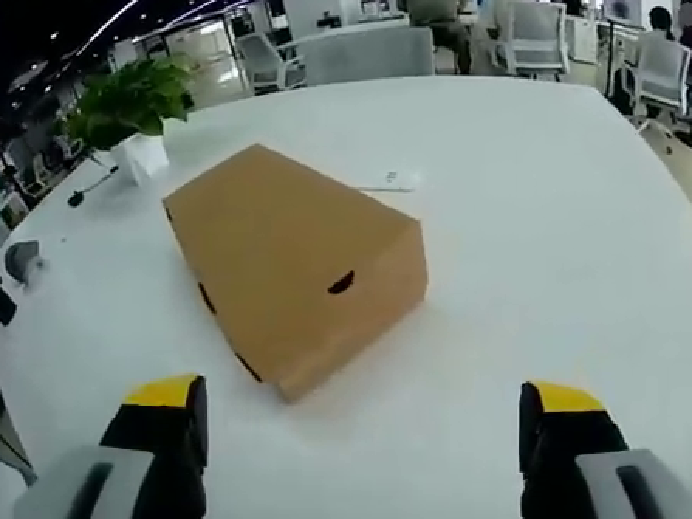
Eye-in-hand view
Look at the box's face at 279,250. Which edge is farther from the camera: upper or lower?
Upper
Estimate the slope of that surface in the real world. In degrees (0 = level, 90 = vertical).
4°
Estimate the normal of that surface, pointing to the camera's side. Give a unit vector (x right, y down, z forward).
[-0.19, -0.67, -0.72]
